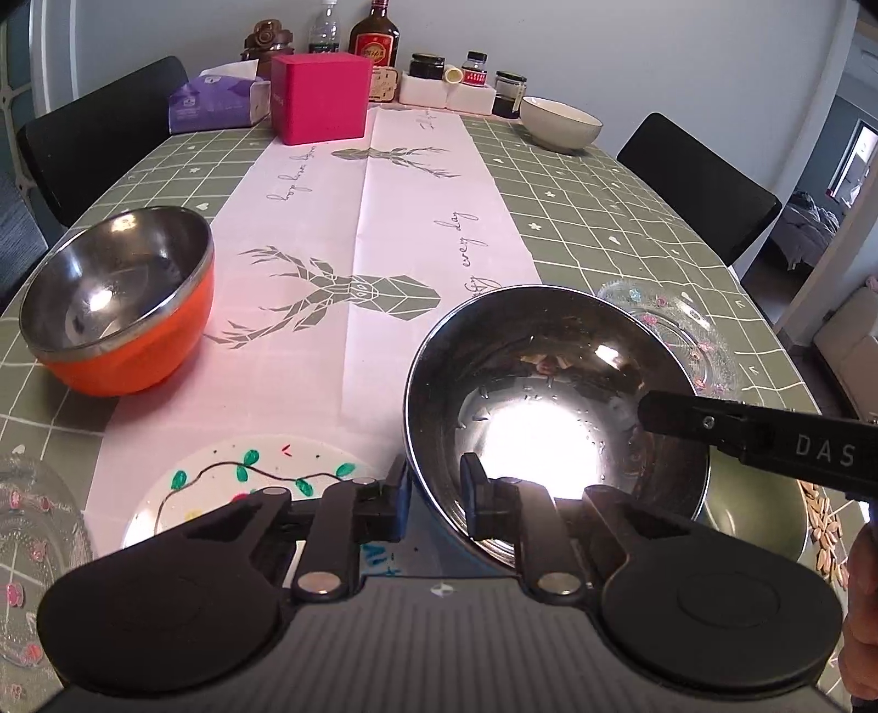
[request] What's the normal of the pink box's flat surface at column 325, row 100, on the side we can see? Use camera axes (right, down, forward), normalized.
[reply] [0.50, 0.67, -0.55]
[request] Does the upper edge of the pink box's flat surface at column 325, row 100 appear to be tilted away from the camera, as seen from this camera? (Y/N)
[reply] N
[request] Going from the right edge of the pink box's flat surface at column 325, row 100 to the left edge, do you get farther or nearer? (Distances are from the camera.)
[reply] nearer
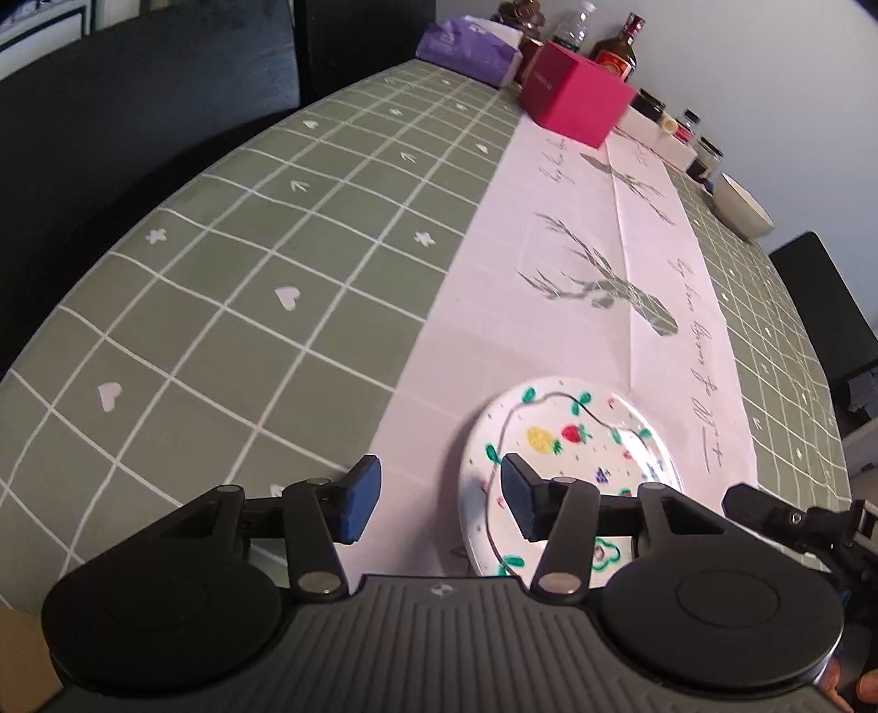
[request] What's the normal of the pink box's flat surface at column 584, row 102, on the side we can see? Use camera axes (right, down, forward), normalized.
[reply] [0.13, 0.82, -0.55]
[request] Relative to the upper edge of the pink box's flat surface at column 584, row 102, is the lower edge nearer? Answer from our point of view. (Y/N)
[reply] N
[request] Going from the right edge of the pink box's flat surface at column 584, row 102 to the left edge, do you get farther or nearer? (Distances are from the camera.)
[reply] nearer
